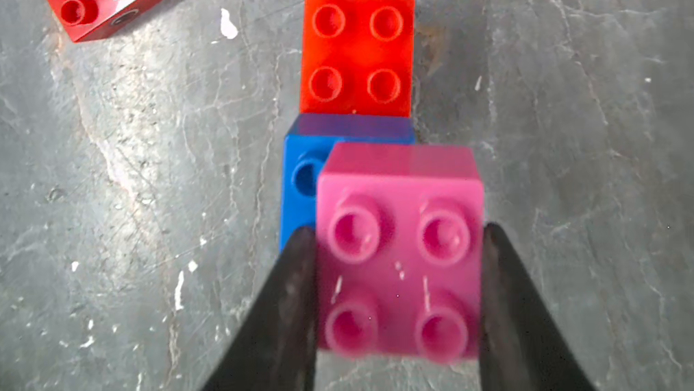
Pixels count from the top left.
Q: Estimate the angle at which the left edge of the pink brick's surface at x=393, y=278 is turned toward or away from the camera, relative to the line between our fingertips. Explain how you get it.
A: Normal (right, down, forward): (-0.12, 0.29, -0.95)
Line between the fingertips: (0.99, 0.03, -0.10)
Result: 1° away from the camera
